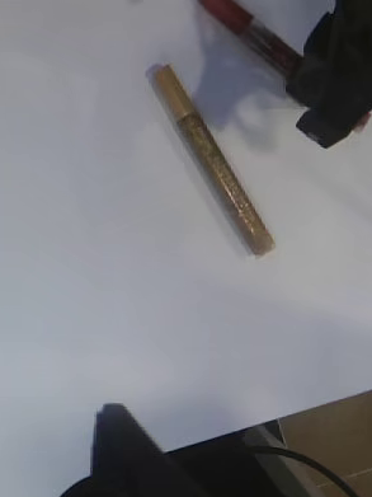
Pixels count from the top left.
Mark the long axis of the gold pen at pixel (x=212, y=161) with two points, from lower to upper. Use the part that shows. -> (x=267, y=252) and (x=158, y=69)
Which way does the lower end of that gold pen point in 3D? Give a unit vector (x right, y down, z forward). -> x=0.50, y=0.85, z=0.15
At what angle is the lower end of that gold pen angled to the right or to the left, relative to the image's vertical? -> Right by 31°
